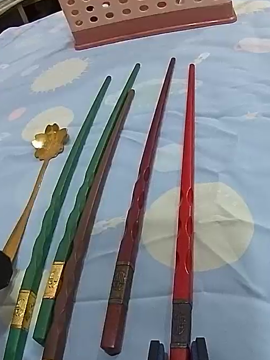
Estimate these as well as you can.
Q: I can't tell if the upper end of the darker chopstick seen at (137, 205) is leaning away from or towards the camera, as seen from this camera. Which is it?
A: Away
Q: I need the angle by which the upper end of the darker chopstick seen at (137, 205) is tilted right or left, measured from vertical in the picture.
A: Right by 12°
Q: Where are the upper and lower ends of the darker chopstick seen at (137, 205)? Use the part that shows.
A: (173, 57) and (109, 355)
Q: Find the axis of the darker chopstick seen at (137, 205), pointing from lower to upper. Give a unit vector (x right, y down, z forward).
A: [0.17, -0.72, 0.67]
